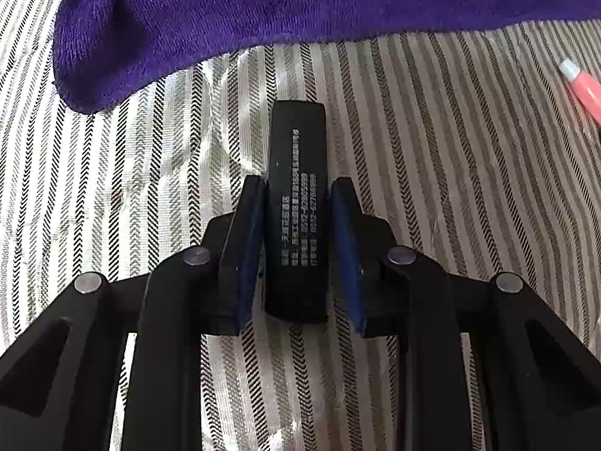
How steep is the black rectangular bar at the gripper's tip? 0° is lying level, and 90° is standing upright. 1°.
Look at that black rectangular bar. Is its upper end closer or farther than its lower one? Farther.
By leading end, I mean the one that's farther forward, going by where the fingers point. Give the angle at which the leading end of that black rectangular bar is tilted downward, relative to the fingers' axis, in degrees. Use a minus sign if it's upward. -47
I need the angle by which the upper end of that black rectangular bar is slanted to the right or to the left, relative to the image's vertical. 0°.
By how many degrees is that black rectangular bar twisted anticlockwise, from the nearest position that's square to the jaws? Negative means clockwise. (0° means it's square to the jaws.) 1
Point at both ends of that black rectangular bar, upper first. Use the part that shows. x=295, y=99 and x=297, y=324
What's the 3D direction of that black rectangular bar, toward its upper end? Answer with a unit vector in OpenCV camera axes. (-0.01, -0.99, 0.12)
